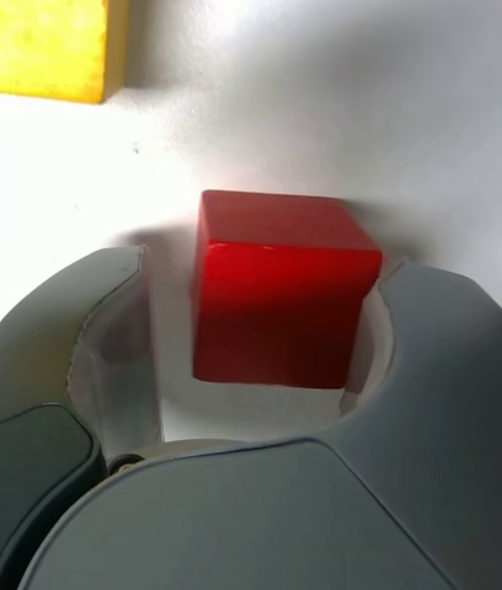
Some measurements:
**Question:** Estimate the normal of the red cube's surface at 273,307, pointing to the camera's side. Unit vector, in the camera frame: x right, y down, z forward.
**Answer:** [0.05, 0.46, -0.89]

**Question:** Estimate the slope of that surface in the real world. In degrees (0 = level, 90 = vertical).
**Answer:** 4 degrees

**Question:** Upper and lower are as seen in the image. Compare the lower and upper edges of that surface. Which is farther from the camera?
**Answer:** the lower edge

